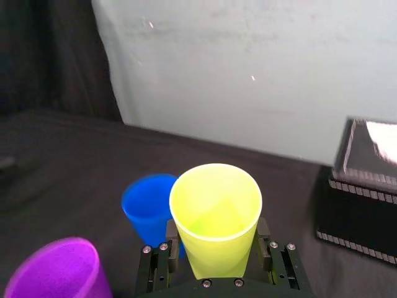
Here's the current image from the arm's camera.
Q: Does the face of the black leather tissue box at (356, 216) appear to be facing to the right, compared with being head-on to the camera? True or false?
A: False
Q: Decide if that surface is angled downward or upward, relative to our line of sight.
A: Downward
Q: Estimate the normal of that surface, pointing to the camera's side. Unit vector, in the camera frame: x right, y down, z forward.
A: [-0.53, 0.52, -0.67]
